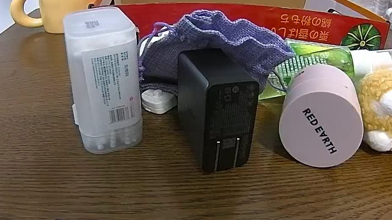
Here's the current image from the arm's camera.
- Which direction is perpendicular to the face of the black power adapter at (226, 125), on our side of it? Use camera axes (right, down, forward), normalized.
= x=0.31, y=0.48, z=-0.82
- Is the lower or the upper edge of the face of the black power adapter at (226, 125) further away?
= Lower.
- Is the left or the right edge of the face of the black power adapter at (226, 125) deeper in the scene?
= Right.
